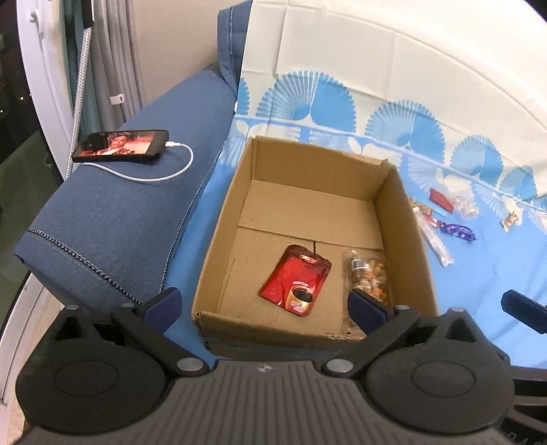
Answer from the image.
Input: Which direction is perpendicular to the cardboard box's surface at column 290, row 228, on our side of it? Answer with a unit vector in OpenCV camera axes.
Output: (0.11, -0.67, -0.73)
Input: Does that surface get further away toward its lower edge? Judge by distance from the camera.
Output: no
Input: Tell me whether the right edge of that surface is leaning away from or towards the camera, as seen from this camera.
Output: away from the camera
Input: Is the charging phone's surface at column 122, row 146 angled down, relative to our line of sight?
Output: no
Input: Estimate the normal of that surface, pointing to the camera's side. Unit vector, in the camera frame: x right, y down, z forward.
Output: (0.18, -0.64, -0.74)
